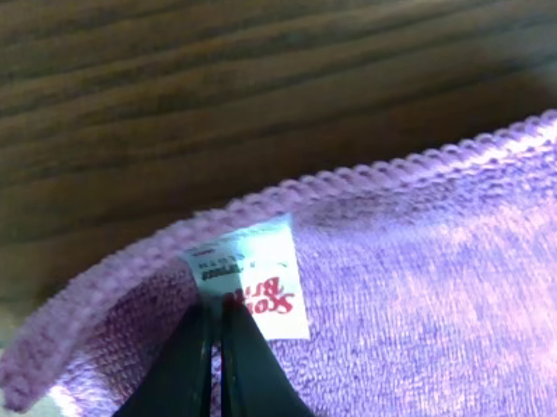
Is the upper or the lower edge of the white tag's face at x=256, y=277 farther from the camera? lower
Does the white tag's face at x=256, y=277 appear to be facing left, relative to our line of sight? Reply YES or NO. NO
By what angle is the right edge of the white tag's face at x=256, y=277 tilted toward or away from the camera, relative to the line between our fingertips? 8° away
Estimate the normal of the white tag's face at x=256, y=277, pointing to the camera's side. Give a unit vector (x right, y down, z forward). x=0.27, y=0.39, z=-0.88
